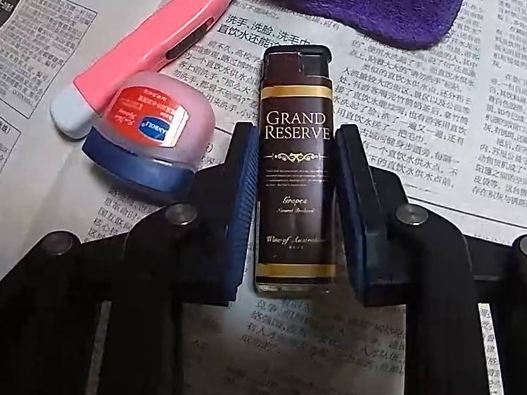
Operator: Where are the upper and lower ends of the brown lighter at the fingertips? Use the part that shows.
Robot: 295,44 and 295,297
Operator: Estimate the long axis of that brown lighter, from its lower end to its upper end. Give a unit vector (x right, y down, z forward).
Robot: x=0.03, y=-0.99, z=0.15
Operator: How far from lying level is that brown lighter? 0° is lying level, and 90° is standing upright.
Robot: 0°
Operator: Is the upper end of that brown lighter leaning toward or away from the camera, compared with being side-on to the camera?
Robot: away
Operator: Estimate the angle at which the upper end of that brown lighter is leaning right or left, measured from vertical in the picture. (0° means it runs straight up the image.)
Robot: 0°
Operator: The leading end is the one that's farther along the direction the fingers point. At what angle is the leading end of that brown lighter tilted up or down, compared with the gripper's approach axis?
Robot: 44° up
